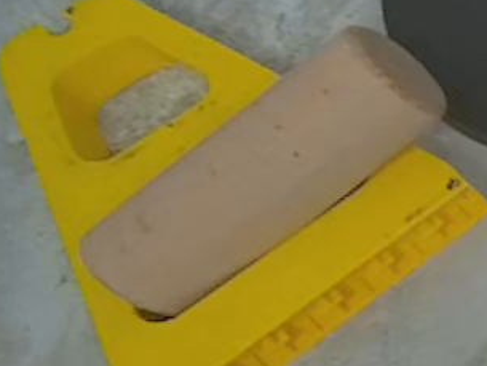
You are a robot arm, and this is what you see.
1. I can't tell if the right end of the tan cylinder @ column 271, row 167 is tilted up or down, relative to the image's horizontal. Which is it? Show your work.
Ends: right column 409, row 55; left column 115, row 294
Result: up
